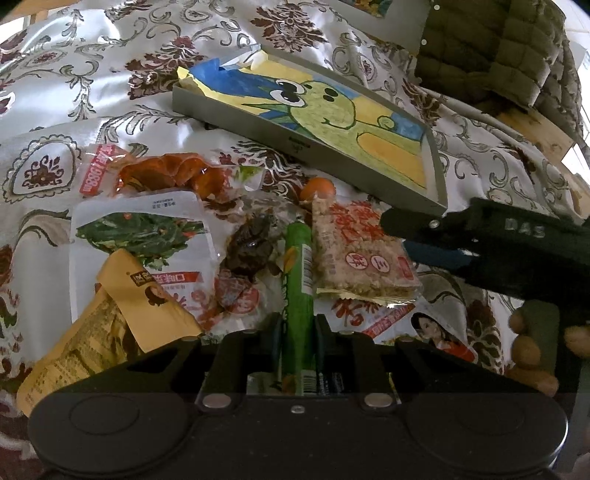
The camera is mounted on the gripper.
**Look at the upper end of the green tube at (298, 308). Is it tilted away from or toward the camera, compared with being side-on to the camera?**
away from the camera

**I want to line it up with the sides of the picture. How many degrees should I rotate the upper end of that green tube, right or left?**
turn it 1° left

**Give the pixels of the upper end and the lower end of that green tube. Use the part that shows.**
(299, 222) and (297, 394)

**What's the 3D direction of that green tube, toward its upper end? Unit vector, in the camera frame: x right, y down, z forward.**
[0.02, -0.73, 0.68]

